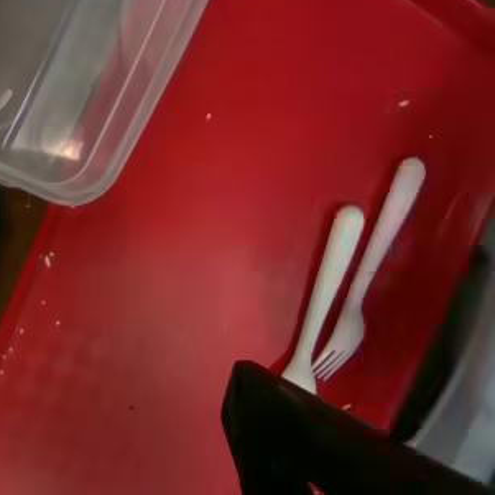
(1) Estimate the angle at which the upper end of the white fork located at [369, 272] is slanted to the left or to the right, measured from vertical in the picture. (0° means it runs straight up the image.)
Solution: 22° to the right
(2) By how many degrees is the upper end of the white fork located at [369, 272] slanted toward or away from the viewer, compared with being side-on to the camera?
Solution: 6° away from the viewer
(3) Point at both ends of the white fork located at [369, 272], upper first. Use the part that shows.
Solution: [414, 158] and [325, 381]
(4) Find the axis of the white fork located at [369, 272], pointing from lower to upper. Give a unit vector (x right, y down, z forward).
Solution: [0.35, -0.93, 0.08]
